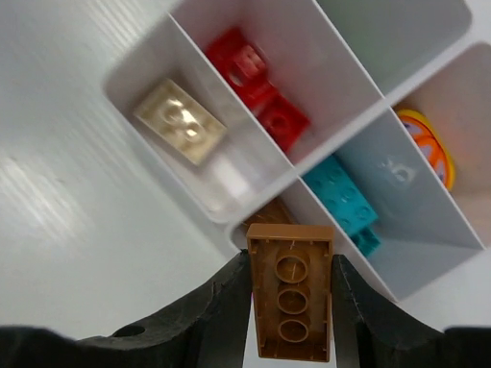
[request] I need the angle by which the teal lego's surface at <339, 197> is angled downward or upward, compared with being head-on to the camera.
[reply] upward by 14°
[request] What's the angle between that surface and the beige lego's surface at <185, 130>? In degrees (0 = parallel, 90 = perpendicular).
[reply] 28°
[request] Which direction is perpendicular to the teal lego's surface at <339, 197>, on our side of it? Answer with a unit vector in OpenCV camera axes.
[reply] x=-0.09, y=-0.27, z=-0.96
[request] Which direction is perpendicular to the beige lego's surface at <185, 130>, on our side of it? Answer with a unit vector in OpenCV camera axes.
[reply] x=0.19, y=0.12, z=-0.97
